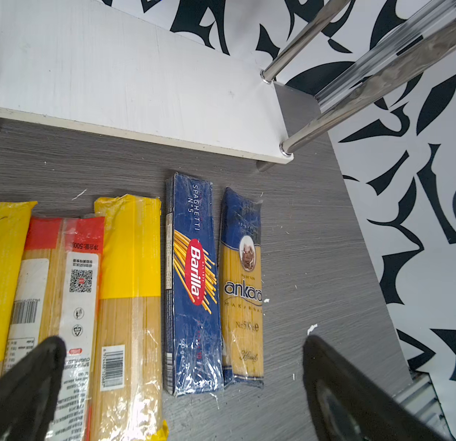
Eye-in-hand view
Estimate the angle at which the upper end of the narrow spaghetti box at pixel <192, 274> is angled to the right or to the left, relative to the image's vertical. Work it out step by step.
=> Ends: upper <192, 173>; lower <192, 396>
Result: 0 deg
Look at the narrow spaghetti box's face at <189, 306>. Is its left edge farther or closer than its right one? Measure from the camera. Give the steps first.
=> Normal (right, down, forward): (0.60, -0.31, -0.74)
Result: closer
